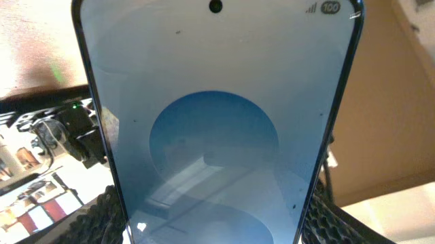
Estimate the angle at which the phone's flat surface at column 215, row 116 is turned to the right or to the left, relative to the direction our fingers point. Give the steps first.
Normal (right, down, forward): (-0.04, 0.46, -0.89)
Fingers: (0.01, -0.44, 0.90)
Result: to the left by 2 degrees
